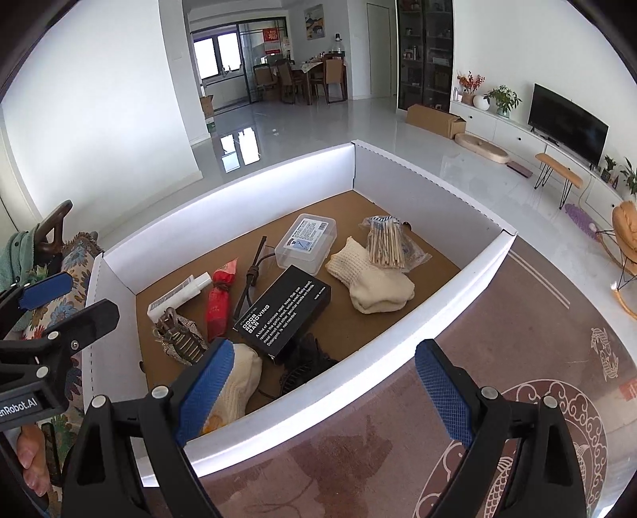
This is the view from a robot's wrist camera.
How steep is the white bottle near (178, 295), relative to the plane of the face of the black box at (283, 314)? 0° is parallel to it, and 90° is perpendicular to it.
1 deg
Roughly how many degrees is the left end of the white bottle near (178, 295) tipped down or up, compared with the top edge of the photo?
32 deg down
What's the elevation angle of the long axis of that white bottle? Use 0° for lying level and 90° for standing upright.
1 deg
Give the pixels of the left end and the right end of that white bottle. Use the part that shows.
(147, 314) and (210, 276)
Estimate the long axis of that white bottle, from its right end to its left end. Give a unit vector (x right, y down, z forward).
x=-0.80, y=0.46, z=-0.38
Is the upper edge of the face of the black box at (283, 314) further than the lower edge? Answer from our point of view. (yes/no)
yes
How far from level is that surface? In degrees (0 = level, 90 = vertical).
4 deg
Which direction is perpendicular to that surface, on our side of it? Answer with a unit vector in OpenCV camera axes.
x=-0.04, y=-0.65, z=-0.76
